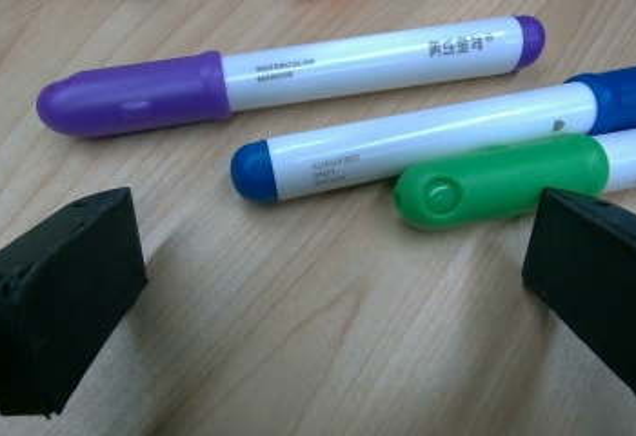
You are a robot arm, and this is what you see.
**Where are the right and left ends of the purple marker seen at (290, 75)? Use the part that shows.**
(544, 38) and (38, 114)

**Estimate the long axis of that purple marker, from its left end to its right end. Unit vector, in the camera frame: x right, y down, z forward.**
[0.98, -0.18, 0.10]

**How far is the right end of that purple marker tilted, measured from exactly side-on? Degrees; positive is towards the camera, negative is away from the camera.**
-7

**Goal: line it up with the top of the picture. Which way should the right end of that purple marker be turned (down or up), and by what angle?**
turn it down by 9 deg

